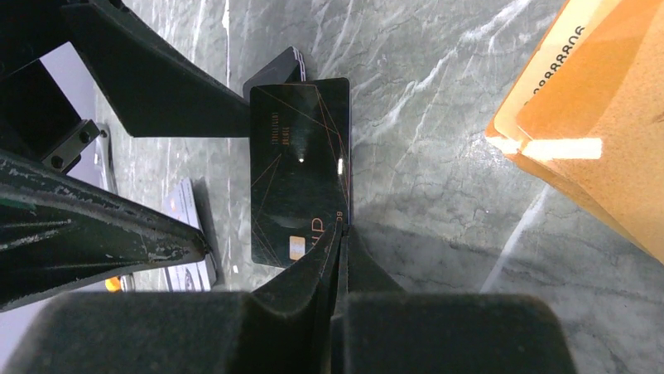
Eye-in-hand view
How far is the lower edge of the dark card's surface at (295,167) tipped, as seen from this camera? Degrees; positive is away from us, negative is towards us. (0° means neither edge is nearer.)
4
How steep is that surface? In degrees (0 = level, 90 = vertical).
20 degrees
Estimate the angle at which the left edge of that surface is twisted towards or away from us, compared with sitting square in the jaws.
26 degrees away
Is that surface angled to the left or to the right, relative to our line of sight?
Left
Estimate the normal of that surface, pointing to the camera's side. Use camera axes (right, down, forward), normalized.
[-0.51, 0.10, -0.86]
